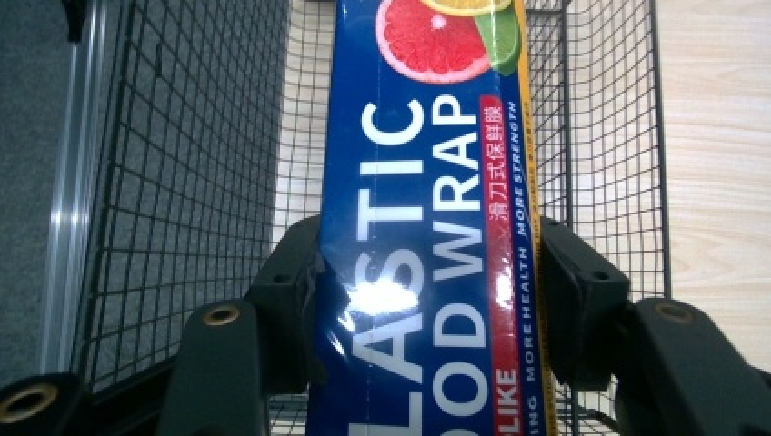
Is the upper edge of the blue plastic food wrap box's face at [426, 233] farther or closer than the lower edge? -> farther
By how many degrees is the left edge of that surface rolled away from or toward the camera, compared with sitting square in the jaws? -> away from the camera by 5 degrees
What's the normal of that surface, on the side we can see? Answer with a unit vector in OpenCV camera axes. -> (-0.09, -0.26, -0.96)
